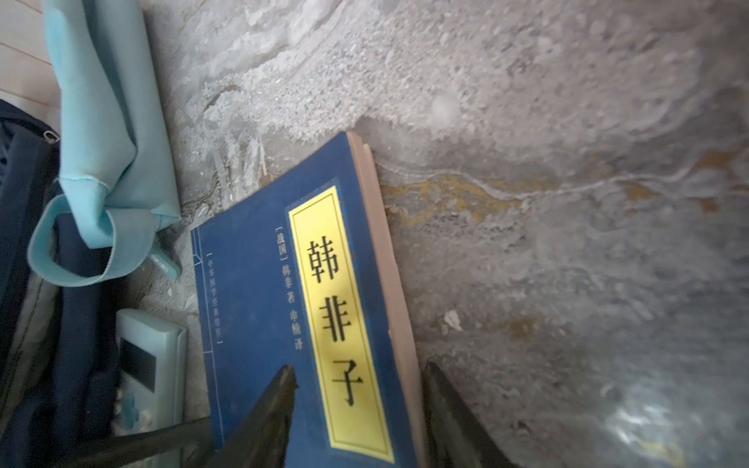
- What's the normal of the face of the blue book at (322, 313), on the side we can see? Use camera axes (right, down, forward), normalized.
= x=-0.51, y=-0.01, z=-0.86
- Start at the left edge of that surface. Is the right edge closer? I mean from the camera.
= Yes.
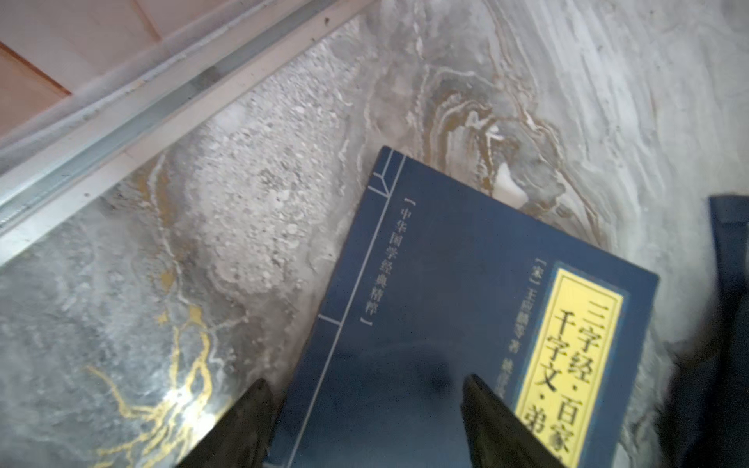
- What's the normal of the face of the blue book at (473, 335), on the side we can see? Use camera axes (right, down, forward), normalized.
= x=0.13, y=-0.13, z=-0.98
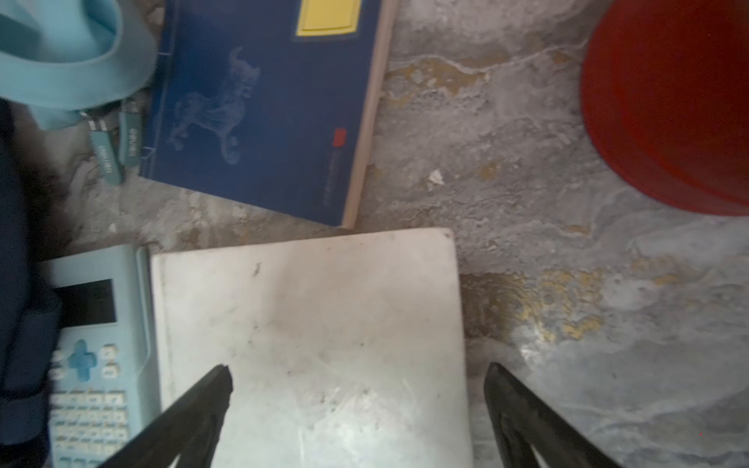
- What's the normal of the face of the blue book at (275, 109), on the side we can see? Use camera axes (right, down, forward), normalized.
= x=-0.28, y=0.01, z=-0.96
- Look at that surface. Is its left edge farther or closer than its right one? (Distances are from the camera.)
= Farther.
